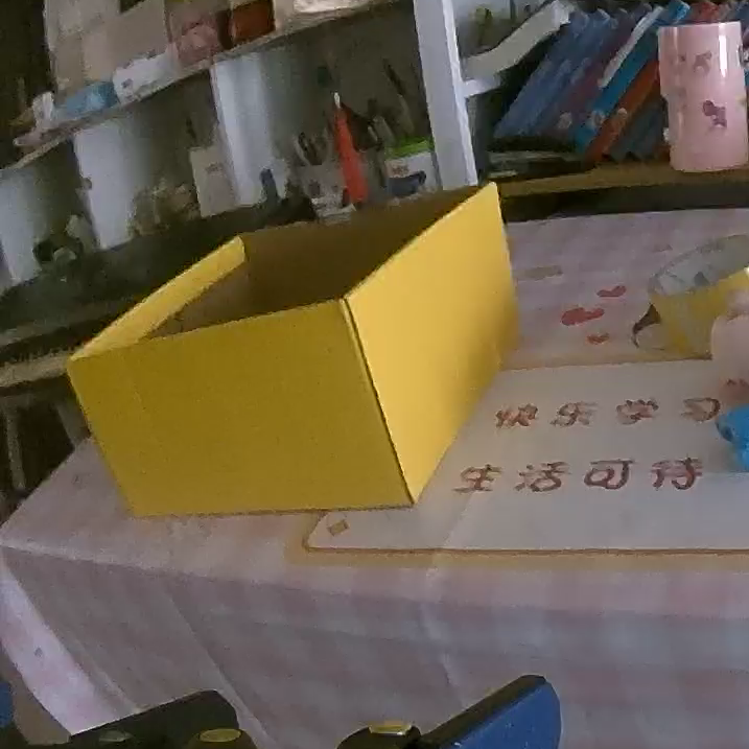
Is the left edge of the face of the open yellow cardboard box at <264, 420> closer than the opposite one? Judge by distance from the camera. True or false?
false
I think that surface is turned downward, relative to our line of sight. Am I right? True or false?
true
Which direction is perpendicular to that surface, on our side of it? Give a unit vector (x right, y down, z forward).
x=-0.42, y=0.48, z=-0.77
